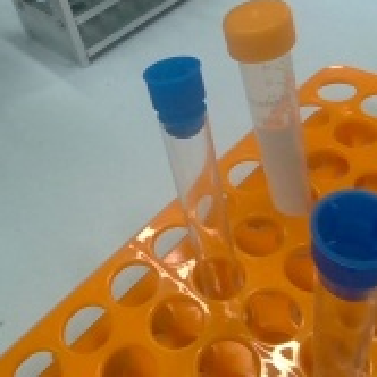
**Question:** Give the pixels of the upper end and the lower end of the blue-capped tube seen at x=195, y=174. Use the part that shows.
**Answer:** x=166, y=58 and x=227, y=298

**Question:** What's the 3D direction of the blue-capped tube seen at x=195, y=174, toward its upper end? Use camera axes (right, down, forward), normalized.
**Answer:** (-0.19, -0.72, -0.67)

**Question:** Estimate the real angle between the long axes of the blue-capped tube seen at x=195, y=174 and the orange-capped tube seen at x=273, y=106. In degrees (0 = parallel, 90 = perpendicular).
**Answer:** 4 degrees

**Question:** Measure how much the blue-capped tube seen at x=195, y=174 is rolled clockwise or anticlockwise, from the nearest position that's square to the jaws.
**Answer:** 16 degrees anticlockwise

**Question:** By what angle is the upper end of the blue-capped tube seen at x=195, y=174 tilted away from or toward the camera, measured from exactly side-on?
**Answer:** 44 degrees toward the camera

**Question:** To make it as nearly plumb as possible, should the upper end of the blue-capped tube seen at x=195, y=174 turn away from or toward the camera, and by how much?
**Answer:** Turn it 6 degrees toward the camera

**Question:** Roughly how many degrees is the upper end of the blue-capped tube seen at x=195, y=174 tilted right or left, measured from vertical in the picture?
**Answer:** 14 degrees left

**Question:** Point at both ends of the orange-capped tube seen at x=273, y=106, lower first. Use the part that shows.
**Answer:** x=292, y=215 and x=254, y=0

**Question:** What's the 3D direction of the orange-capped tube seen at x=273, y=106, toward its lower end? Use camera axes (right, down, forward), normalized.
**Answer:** (0.23, 0.66, 0.71)

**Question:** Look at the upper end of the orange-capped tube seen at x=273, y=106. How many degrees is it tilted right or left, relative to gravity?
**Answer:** 4 degrees left

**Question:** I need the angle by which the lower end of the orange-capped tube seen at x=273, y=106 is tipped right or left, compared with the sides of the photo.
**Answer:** 10 degrees right

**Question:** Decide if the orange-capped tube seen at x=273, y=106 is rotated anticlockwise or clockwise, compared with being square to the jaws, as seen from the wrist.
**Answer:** Anticlockwise

